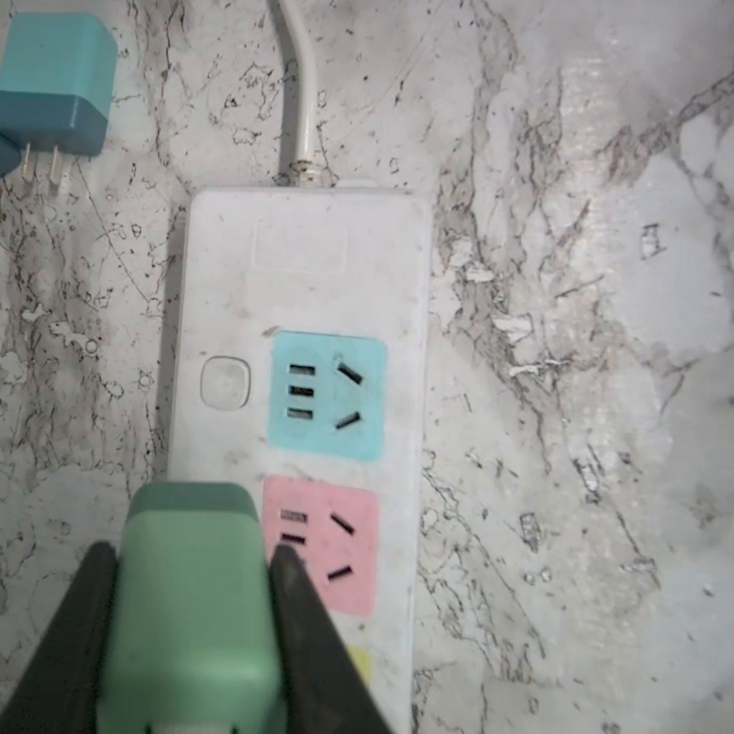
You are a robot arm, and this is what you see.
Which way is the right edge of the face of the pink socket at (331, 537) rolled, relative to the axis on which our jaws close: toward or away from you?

Toward

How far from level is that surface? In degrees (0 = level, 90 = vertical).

1°

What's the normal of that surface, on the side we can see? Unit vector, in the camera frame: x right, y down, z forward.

(0.07, 0.07, -1.00)

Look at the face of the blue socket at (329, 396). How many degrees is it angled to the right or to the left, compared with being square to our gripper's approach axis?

18° left

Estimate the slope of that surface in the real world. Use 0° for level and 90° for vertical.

1°

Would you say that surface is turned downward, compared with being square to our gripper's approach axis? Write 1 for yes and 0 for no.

0

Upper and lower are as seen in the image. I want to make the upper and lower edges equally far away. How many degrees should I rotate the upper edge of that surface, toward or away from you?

Turn it 7° away from me

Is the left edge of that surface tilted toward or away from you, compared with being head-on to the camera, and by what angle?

0°

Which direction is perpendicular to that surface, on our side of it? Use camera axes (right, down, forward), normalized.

(0.06, 0.06, -1.00)

